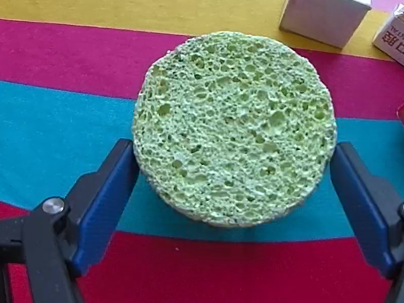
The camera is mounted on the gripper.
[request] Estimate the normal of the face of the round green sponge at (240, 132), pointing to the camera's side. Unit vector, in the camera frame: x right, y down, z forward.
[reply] [-0.03, -0.22, -0.97]
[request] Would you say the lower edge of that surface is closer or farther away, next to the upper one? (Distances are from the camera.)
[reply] closer
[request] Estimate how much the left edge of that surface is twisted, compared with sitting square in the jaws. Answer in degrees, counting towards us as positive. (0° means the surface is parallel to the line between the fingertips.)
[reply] 3
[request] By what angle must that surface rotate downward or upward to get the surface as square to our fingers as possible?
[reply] turn it downward by 45°
